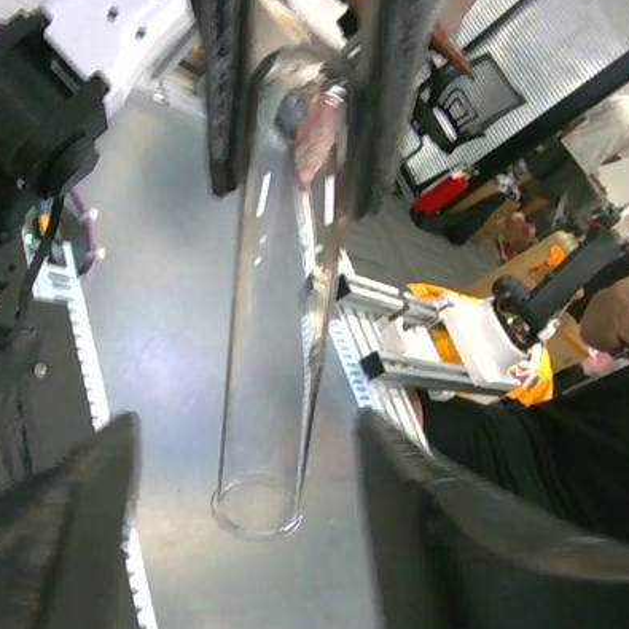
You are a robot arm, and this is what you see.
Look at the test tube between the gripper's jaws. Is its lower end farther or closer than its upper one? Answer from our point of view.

Farther.

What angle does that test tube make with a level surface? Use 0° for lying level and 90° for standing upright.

50°.

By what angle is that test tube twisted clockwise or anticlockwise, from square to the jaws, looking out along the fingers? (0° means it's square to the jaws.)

Clockwise by 4°.

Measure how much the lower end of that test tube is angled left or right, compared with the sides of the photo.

Left by 6°.

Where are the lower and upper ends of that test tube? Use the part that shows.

column 254, row 538 and column 305, row 48

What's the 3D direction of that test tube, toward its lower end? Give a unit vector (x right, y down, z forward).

(-0.12, 0.83, 0.55)

